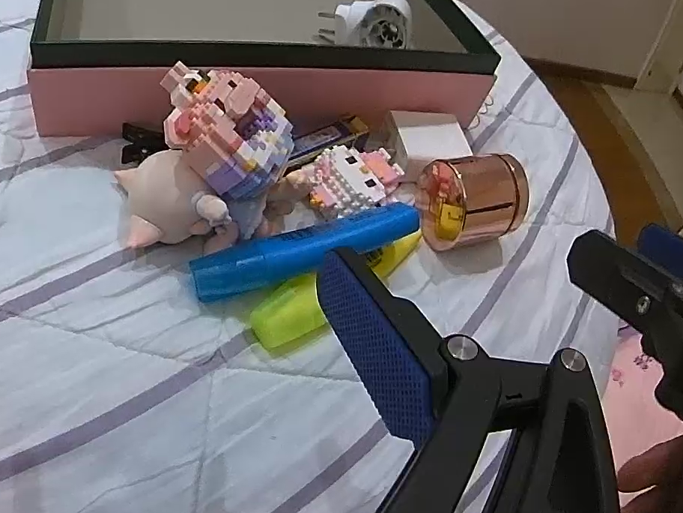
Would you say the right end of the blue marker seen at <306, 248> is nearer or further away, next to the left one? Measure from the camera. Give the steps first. Ends: right <417, 207>; left <193, 282>
Axis, left to right (right, down, forward): x=0.89, y=-0.29, z=0.34
Result: further away
